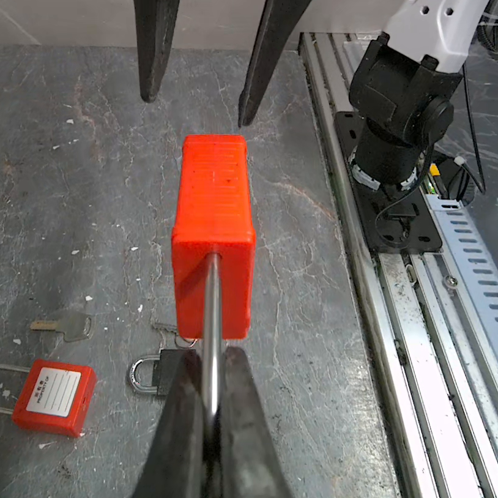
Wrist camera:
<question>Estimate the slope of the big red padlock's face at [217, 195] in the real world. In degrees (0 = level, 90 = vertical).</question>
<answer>8 degrees</answer>
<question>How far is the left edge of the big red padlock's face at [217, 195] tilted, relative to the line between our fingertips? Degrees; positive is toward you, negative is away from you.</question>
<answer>-2</answer>
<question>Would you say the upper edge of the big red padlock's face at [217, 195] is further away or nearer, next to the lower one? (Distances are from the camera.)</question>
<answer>Further away</answer>
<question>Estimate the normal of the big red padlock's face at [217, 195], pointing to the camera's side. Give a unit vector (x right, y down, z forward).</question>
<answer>x=0.02, y=-0.69, z=-0.73</answer>
